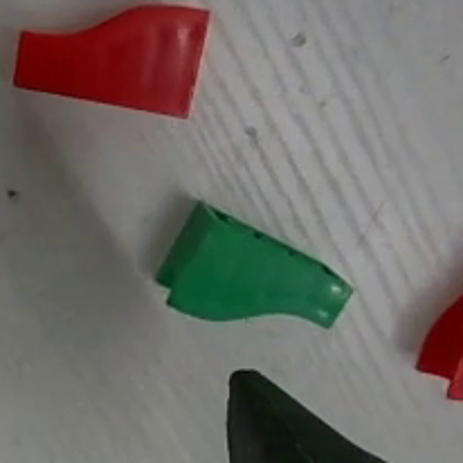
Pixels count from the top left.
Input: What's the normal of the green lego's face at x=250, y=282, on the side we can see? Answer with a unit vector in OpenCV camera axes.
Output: [0.25, 0.21, -0.95]
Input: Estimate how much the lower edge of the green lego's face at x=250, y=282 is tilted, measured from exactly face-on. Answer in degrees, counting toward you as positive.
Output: -16
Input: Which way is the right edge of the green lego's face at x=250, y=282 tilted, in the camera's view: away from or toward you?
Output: away from me
